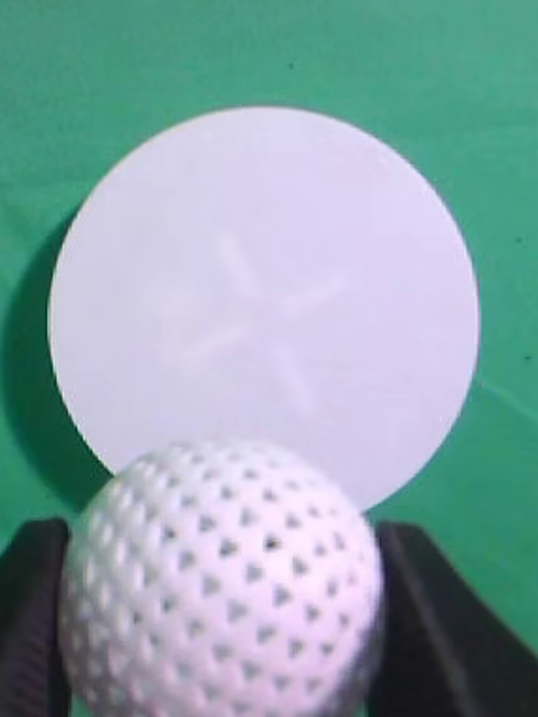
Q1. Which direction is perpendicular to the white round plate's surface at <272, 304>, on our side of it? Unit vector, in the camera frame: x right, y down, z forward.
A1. (0.01, -0.02, -1.00)

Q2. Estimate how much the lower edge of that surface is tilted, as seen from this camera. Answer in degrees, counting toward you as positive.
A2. 5

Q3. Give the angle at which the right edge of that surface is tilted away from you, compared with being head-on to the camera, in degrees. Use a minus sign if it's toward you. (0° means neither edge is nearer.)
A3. 1

